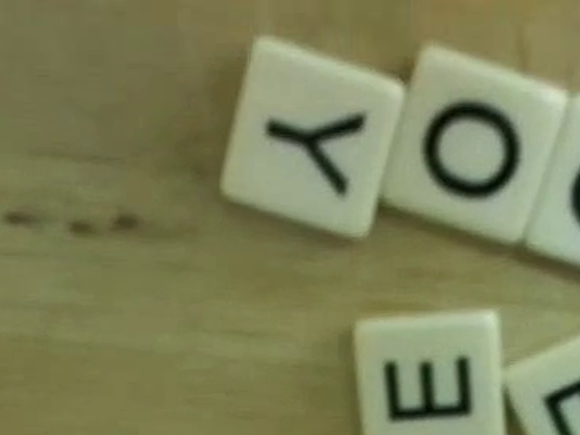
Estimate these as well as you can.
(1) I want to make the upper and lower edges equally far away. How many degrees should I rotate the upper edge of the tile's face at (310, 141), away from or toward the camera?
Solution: turn it 3° away from the camera
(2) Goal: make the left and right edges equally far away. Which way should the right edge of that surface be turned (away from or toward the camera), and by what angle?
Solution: turn it 6° away from the camera
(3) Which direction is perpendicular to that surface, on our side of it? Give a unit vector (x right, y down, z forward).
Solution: x=-0.13, y=0.12, z=-0.99
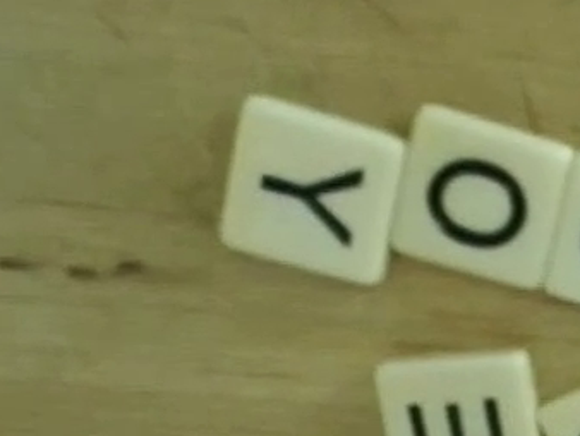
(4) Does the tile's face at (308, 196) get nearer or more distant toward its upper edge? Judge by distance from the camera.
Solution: nearer
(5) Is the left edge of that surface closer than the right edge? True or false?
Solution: false
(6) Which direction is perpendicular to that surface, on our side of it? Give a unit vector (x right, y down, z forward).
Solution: x=-0.37, y=0.20, z=-0.91
